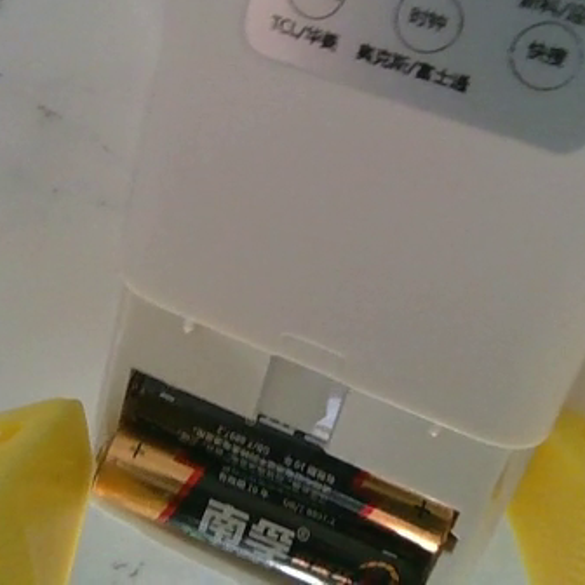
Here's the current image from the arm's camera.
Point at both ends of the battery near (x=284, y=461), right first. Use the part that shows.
(x=456, y=532) and (x=123, y=393)
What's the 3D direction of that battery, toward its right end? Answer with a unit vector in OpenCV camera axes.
x=0.93, y=0.34, z=-0.14
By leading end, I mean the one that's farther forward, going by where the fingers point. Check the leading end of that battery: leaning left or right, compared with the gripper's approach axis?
Left
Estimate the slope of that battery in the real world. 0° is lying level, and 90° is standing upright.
0 deg
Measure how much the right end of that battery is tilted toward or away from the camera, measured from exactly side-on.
4 deg toward
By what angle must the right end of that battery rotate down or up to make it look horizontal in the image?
Turn it 23 deg up
